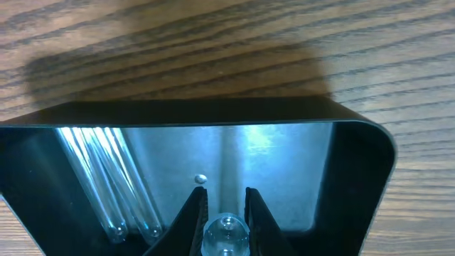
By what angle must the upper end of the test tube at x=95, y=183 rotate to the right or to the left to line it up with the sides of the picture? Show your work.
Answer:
Ends: upper x=68, y=125; lower x=122, y=241
Result: turn it right by 25 degrees
